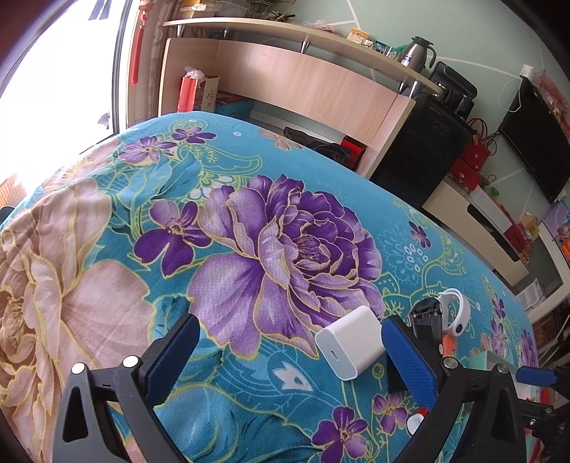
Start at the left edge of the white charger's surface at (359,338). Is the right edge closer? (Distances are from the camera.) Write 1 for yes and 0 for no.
0
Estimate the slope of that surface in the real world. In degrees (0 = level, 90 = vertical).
2 degrees.
